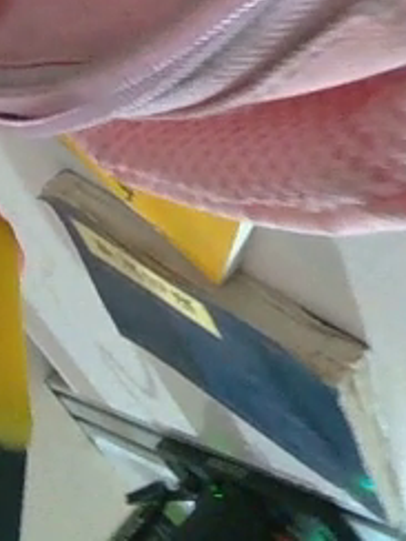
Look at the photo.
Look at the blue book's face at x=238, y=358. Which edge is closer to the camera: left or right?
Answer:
right
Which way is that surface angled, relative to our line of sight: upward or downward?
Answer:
down
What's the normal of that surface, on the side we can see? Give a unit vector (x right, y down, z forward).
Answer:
(-0.65, 0.69, -0.30)
